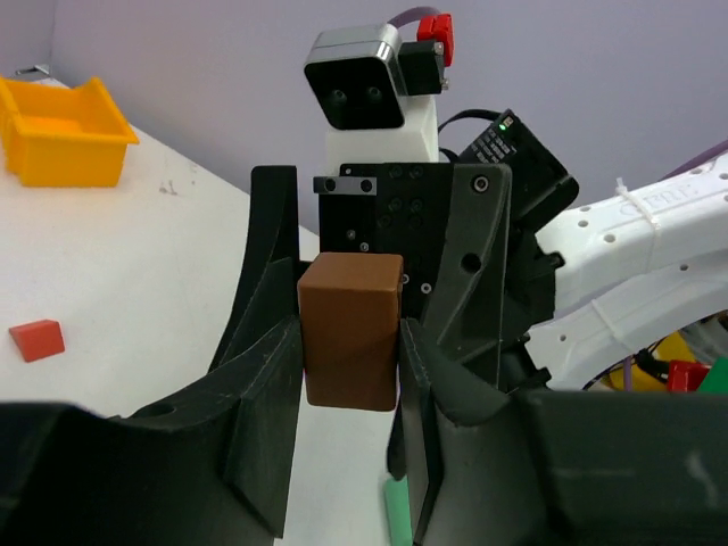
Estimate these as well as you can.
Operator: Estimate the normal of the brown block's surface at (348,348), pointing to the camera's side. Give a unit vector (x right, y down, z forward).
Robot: [-0.14, 0.36, -0.92]
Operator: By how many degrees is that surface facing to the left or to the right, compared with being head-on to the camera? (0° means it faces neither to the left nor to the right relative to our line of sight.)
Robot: Left by 11°.
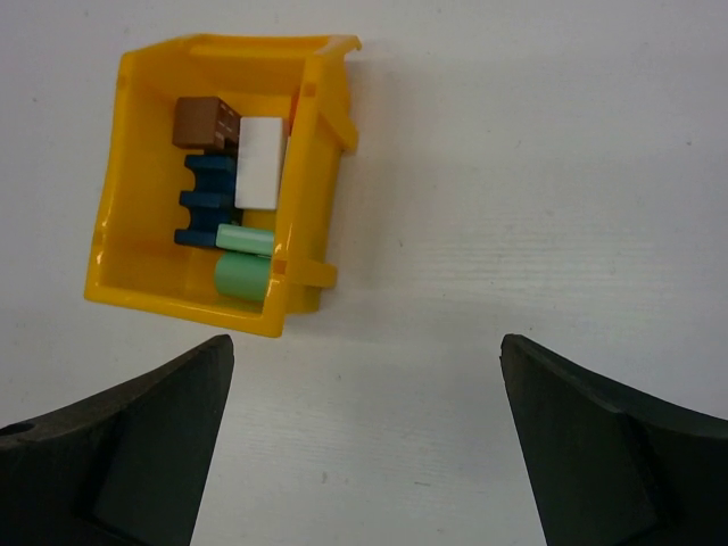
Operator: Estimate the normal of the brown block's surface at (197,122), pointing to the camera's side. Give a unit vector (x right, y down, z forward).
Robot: [-0.26, -0.02, -0.97]
